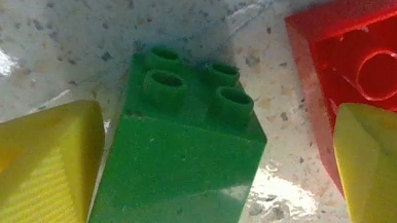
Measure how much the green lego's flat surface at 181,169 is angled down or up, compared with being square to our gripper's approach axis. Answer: 16° up
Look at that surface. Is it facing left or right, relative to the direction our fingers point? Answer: Right
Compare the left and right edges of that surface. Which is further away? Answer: The right edge
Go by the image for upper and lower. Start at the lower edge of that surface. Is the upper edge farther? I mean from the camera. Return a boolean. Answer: False
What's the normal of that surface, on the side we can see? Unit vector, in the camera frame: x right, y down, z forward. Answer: (0.17, 0.49, -0.85)
